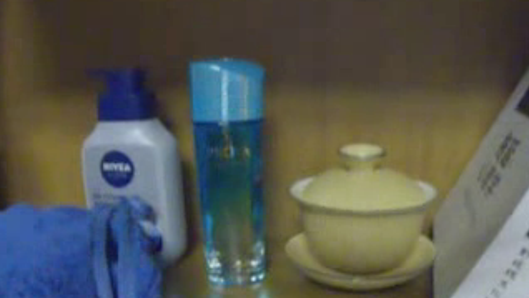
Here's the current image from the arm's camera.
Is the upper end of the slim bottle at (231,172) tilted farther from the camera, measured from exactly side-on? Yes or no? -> no
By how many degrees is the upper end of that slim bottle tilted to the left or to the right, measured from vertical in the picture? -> to the left by 3°
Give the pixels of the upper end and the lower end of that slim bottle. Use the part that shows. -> (229,58) and (240,285)
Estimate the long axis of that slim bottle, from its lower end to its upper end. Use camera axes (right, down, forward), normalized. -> x=-0.02, y=-0.96, z=-0.26
